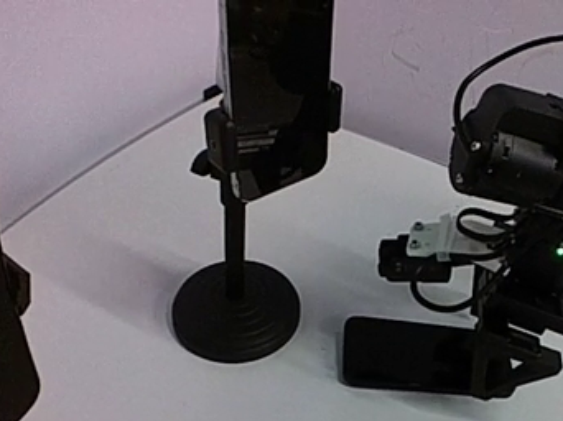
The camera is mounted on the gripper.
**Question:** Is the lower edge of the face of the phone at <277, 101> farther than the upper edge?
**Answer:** yep

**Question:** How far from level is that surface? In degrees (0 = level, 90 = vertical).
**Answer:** 88 degrees

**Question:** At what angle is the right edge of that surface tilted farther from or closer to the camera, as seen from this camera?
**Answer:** 28 degrees farther

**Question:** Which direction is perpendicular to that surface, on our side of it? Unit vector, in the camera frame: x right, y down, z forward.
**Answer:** (0.46, 0.49, -0.74)

